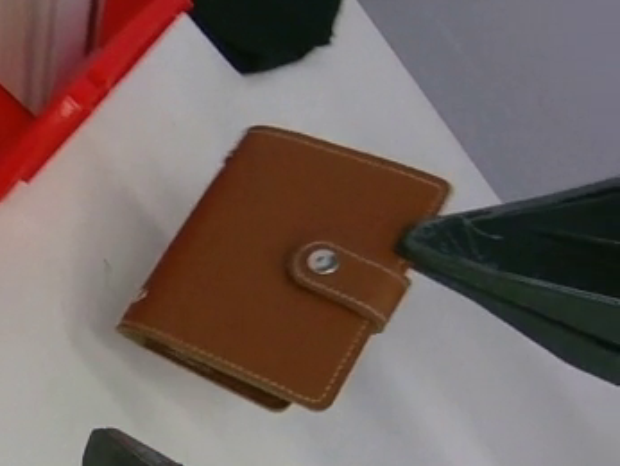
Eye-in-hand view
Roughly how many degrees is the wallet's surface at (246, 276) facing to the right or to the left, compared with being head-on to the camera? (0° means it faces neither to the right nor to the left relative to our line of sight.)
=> 5° right
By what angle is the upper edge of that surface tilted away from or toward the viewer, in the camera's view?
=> 25° away
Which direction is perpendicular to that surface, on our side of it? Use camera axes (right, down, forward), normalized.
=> x=0.14, y=-0.47, z=-0.87
